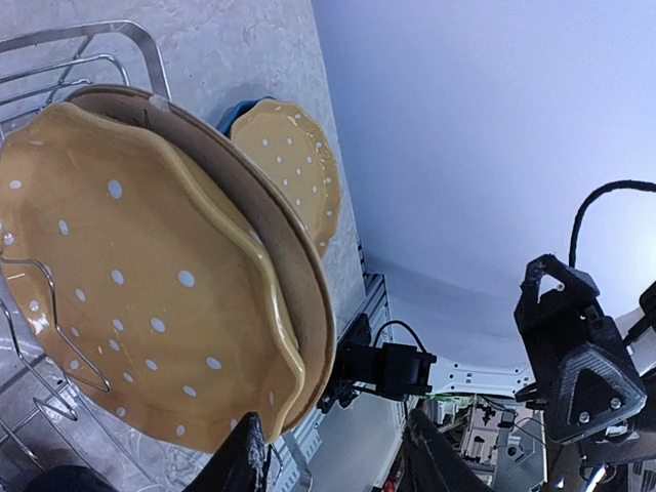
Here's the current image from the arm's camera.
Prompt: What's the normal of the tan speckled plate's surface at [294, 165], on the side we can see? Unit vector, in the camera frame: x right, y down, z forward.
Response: x=0.83, y=0.00, z=-0.56

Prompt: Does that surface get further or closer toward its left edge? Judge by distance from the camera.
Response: Closer.

